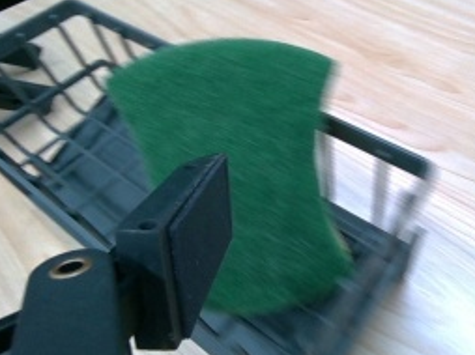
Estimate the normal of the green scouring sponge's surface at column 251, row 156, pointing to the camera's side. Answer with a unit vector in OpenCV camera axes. (-0.29, 0.20, -0.93)
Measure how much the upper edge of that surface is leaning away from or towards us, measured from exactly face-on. 9 deg towards
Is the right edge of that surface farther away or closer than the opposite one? closer
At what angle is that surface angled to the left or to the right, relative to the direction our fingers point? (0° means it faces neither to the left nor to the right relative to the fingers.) 5 deg left
